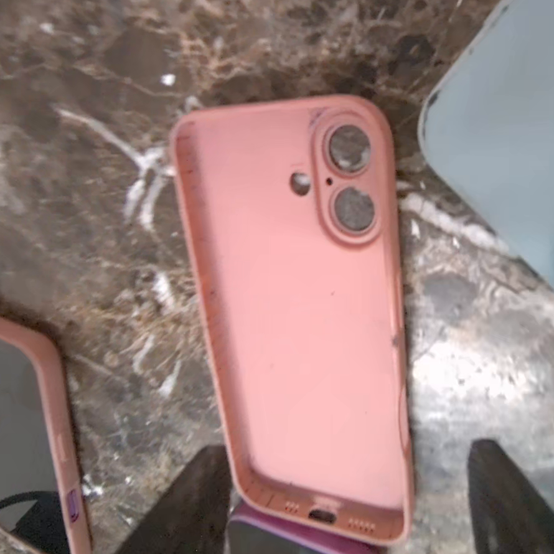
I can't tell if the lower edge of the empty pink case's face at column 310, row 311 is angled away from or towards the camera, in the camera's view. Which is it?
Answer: Away
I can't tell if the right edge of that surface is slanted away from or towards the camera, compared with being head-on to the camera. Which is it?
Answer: Towards
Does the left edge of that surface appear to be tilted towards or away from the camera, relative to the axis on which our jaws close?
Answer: Away
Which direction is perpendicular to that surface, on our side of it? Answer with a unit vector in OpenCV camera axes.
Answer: x=-0.48, y=0.40, z=-0.78
